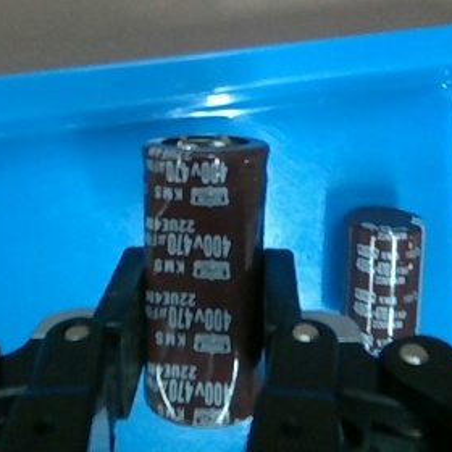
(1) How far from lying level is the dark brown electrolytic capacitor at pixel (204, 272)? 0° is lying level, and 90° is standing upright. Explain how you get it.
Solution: Ends: upper (210, 135); lower (198, 426)
Axis, lower to upper (right, down, forward): [0.04, -0.97, -0.25]
Up: [0.16, 0.33, -0.93]
Result: 4°
